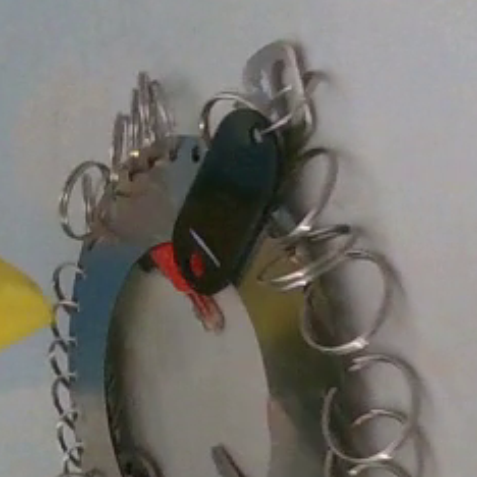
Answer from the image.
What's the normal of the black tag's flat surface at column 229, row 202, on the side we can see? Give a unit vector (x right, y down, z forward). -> (-0.78, 0.07, -0.62)
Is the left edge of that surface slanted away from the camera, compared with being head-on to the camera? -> Yes
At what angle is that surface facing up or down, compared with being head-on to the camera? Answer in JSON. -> {"direction": "down", "degrees": 4}
